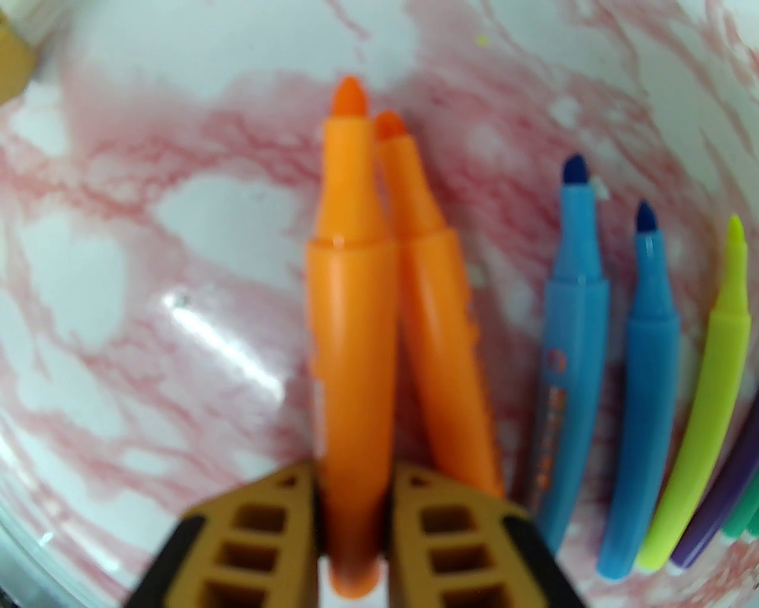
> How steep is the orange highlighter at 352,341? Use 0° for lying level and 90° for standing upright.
1 deg.
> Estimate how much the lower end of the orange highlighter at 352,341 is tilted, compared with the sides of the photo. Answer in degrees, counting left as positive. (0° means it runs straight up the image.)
-1
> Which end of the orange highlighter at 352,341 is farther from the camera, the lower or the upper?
Lower.
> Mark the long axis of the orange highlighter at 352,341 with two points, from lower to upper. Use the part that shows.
358,597 and 346,77
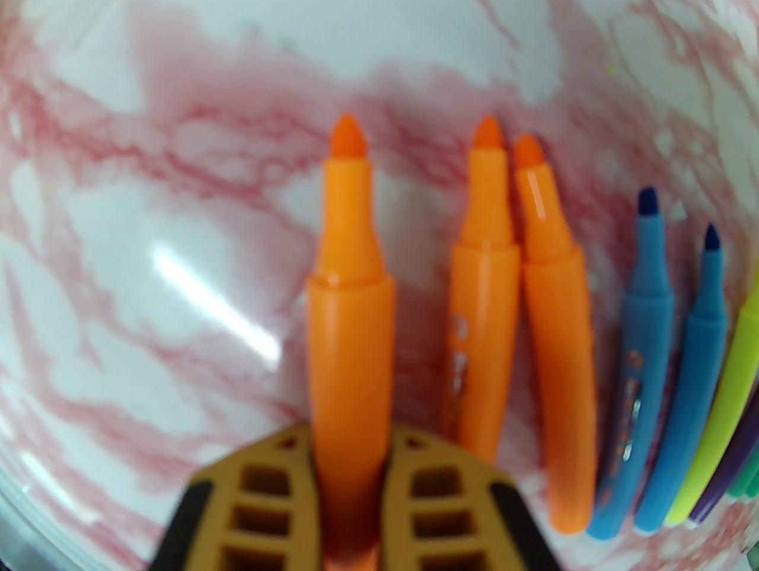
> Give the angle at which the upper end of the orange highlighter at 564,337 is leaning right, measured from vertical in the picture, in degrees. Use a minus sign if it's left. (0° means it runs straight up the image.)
-7
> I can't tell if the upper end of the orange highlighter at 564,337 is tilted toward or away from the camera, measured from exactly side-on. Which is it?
Toward.
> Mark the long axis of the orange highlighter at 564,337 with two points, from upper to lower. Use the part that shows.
520,136 and 568,534
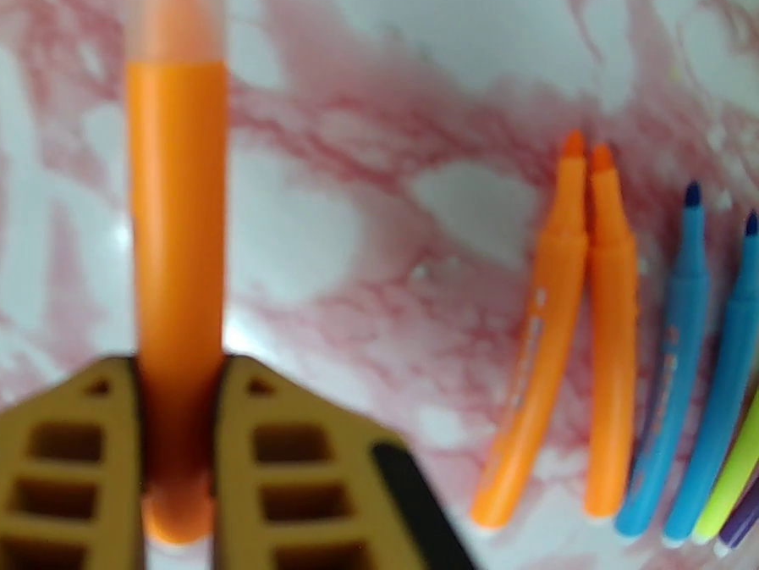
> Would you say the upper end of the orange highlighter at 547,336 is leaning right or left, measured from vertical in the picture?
Right.
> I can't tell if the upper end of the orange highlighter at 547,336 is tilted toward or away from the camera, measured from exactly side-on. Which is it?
Toward.
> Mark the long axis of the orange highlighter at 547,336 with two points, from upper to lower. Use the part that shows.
573,131 and 485,528
